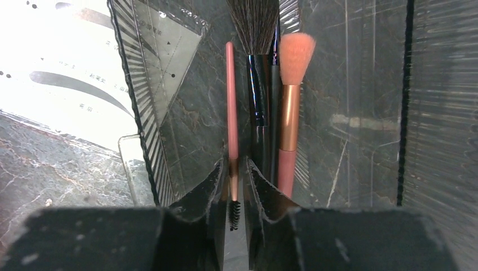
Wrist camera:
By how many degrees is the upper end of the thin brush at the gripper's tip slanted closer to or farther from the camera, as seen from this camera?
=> 15 deg closer.
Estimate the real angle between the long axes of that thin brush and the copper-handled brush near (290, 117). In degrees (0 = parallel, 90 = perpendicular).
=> 4 deg.
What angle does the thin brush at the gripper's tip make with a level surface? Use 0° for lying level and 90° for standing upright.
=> 2 deg.
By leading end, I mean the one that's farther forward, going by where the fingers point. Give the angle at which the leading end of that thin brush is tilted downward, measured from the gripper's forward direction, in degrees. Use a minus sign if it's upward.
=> -52
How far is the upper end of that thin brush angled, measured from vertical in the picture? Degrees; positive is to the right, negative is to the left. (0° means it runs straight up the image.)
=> -2
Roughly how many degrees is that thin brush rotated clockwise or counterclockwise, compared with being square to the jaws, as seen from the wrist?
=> 2 deg CCW.
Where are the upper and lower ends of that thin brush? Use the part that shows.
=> (229, 42) and (235, 230)
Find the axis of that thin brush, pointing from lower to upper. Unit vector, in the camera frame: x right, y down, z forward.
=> [-0.03, -0.98, -0.22]
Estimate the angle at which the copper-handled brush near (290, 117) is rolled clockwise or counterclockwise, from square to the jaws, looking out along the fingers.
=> 0 deg.
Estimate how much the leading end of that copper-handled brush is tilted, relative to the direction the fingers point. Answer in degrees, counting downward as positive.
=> -56
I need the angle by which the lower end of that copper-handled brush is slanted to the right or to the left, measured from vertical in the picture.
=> 4 deg left.
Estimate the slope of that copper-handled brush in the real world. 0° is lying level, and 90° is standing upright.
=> 2 deg.
